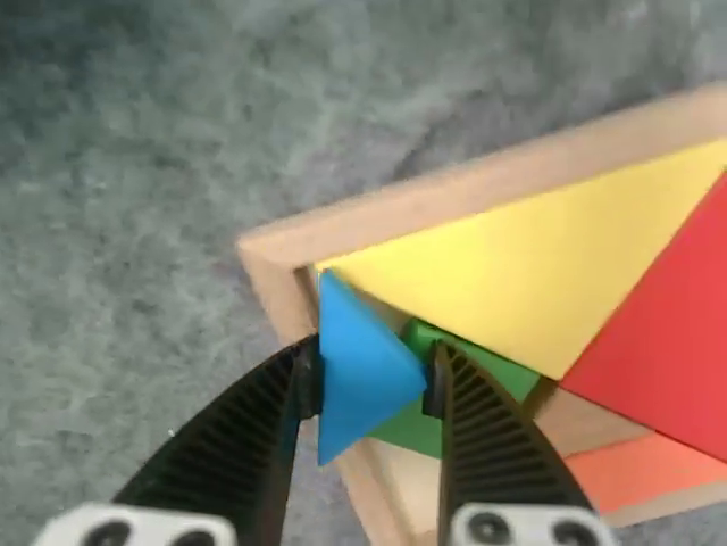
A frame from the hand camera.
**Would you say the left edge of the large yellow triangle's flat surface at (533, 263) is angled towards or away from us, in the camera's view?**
towards us

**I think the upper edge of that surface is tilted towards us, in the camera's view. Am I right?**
yes

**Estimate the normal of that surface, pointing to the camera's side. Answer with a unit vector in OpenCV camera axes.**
x=0.08, y=0.40, z=-0.91

